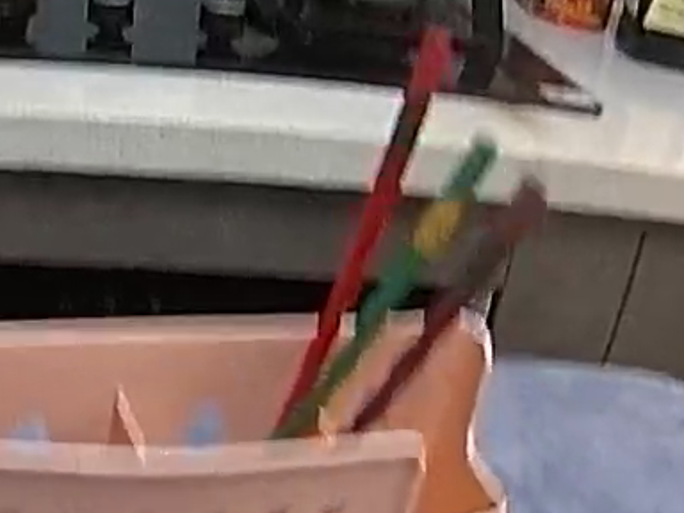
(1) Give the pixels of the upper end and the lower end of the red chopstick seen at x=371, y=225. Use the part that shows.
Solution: x=443, y=28 and x=289, y=419
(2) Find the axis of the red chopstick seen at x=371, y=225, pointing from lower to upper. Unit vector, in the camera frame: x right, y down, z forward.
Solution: [0.38, -0.91, -0.18]
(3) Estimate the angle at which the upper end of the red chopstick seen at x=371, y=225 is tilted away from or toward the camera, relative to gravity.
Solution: 15 deg away from the camera
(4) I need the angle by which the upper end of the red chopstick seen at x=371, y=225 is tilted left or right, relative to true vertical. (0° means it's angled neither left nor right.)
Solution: 10 deg right
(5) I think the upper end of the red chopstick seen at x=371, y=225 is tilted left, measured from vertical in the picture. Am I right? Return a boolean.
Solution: false
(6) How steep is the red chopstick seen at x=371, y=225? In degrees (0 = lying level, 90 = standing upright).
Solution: 72 deg
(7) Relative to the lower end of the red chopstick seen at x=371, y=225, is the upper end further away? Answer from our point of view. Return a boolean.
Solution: false
